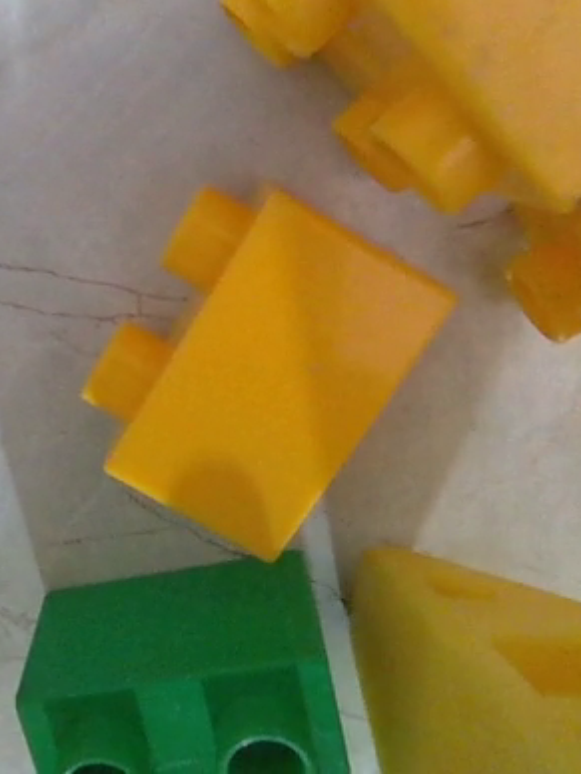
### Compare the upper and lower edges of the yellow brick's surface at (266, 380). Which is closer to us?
upper

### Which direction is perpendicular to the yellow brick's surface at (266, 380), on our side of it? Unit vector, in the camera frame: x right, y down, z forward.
(0.10, 0.33, -0.94)

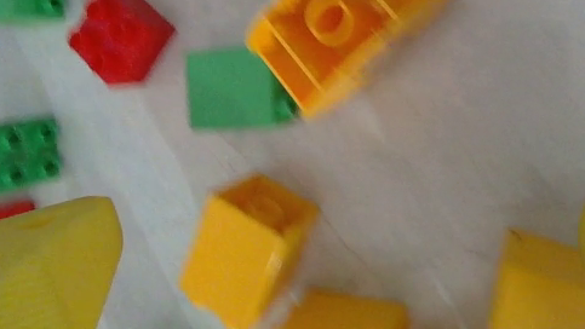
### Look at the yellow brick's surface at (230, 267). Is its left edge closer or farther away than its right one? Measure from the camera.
farther away

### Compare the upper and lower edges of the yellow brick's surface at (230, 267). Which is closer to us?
upper

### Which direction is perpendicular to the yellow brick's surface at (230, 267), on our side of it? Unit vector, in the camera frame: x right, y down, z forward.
(-0.44, 0.21, -0.87)

